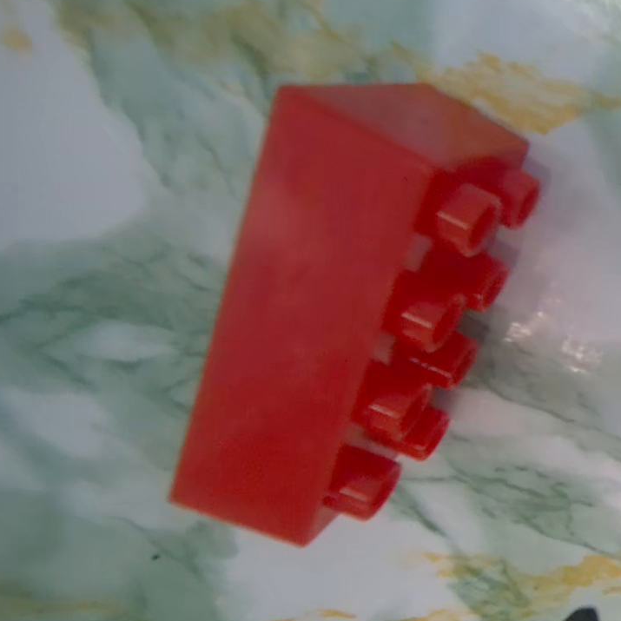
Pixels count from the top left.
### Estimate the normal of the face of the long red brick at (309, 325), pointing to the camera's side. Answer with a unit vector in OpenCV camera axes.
x=-0.54, y=0.36, z=-0.77

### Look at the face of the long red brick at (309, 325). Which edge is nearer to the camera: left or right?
Right.

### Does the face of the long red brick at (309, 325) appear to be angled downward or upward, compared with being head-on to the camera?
Down.

